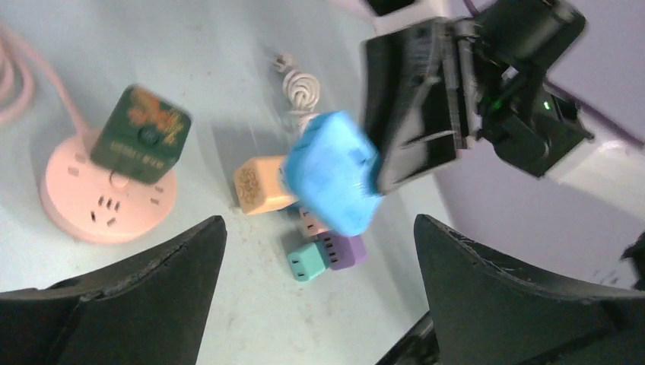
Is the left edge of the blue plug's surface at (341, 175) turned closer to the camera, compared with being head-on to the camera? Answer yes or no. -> Yes
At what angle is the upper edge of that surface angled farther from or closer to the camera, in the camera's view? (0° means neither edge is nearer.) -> Closer to the camera by 4°
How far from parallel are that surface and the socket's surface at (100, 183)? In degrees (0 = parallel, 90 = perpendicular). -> 25°
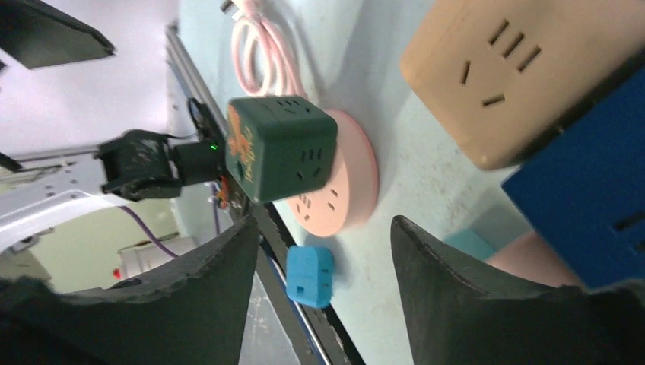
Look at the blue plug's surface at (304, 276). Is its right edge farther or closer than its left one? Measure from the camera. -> Closer
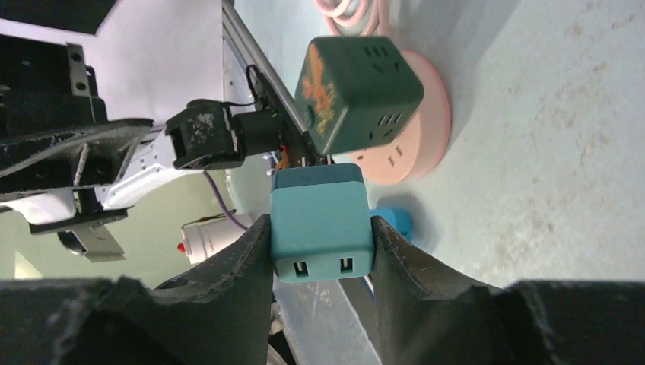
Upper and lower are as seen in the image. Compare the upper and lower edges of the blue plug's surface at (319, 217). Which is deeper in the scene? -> The upper edge
